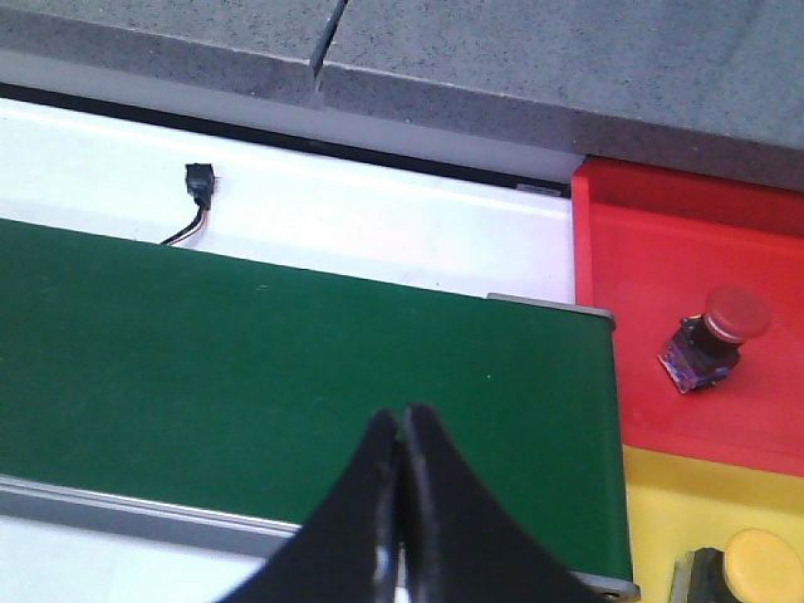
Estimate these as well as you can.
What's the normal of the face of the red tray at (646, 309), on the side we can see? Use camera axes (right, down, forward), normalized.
[0.10, -0.59, -0.81]
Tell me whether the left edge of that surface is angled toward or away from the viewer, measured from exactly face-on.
toward the viewer
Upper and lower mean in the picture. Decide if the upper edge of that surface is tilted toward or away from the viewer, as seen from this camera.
away from the viewer
